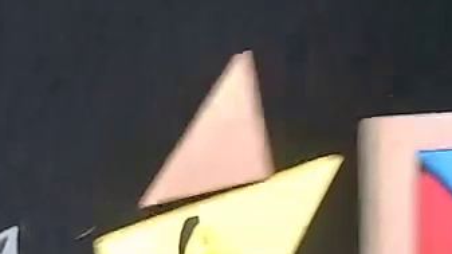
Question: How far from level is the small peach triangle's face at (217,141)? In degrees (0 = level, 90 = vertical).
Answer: 1 degree

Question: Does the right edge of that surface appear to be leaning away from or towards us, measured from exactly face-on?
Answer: away from us

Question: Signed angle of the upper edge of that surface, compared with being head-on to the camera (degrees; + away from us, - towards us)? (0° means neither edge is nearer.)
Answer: -2

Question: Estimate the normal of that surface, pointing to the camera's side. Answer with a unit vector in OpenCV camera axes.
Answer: x=0.27, y=0.01, z=-0.96

